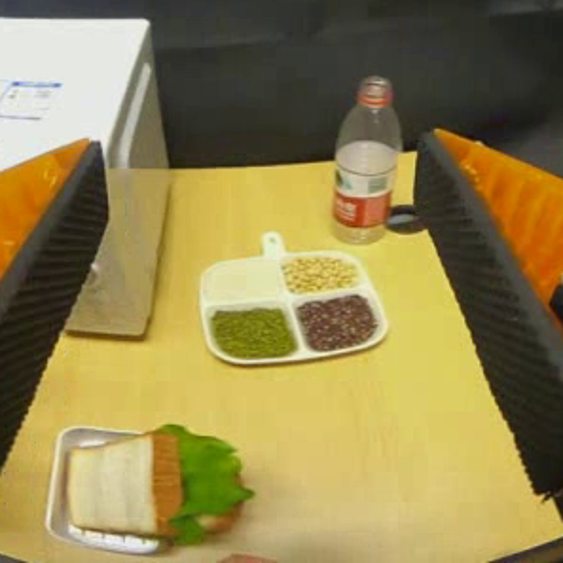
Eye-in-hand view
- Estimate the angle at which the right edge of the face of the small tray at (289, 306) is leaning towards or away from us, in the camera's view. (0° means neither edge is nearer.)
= 0°.
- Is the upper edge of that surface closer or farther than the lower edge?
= Farther.
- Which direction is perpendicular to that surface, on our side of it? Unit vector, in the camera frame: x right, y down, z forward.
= [-0.01, -0.57, -0.82]
